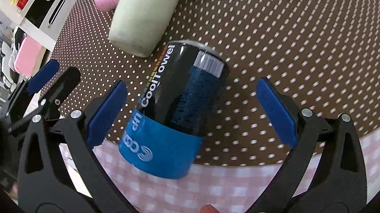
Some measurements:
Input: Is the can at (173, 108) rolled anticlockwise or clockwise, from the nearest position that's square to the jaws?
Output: clockwise
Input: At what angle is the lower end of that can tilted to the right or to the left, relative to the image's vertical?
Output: left by 24°
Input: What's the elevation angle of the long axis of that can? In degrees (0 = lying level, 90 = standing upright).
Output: 2°
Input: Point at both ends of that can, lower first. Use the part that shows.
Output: (144, 171) and (201, 43)
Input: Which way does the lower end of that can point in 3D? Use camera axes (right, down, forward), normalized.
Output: [-0.38, 0.92, -0.03]
